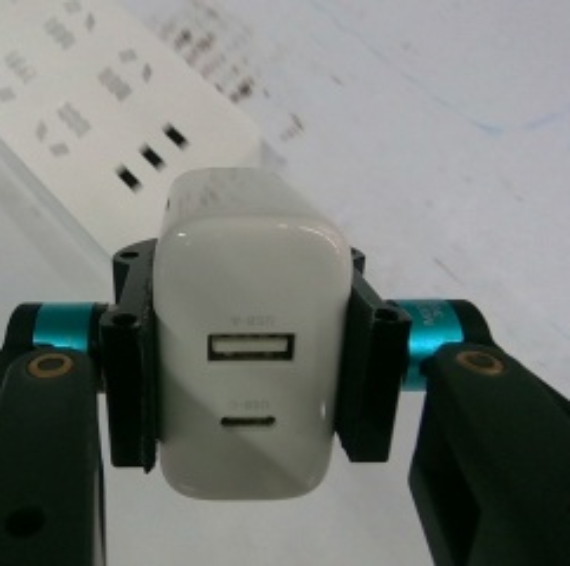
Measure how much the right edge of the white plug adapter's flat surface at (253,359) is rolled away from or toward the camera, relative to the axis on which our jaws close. Toward by 1 deg
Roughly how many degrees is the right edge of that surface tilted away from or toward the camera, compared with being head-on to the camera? Away by 7 deg
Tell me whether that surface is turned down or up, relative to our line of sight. Down
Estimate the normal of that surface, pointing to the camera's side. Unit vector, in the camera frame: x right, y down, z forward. x=0.18, y=0.28, z=-0.94
